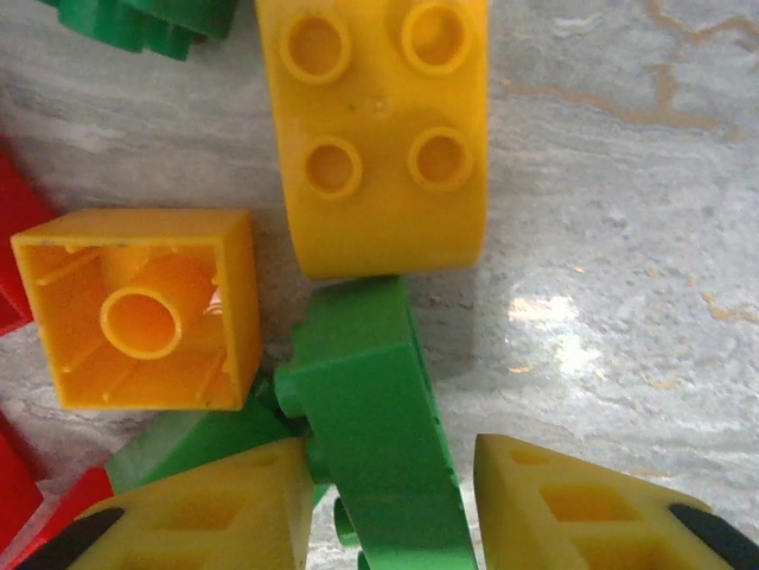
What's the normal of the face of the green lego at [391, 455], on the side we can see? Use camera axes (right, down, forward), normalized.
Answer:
x=-0.02, y=0.41, z=-0.91
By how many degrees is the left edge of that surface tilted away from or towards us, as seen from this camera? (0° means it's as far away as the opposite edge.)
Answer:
0°.
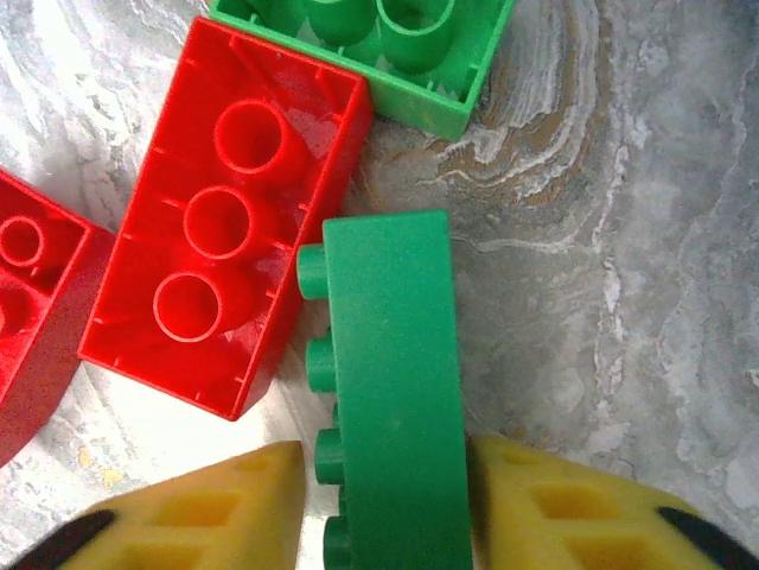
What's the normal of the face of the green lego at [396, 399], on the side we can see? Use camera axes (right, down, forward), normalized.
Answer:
x=-0.04, y=0.05, z=-1.00
